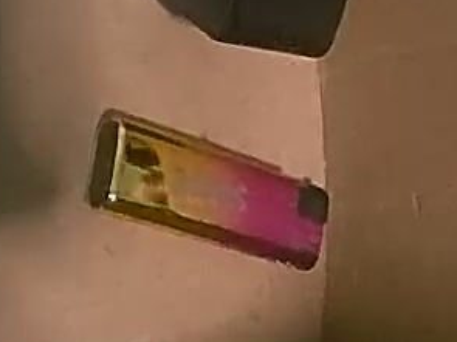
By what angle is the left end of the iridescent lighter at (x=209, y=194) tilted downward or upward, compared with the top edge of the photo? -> 20 deg up
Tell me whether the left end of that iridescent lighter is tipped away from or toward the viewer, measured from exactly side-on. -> toward
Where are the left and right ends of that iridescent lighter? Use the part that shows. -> (x=90, y=152) and (x=326, y=239)
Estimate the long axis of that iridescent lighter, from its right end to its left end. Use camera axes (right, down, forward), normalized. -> [-0.71, -0.25, -0.66]
